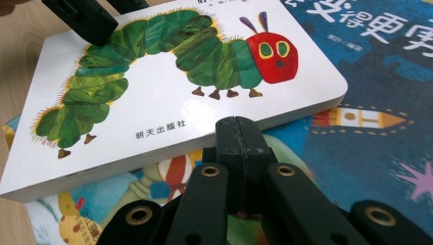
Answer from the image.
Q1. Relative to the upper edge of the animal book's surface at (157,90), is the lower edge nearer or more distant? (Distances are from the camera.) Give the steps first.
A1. Normal (right, down, forward): x=-0.13, y=-0.53, z=-0.84
Result: nearer

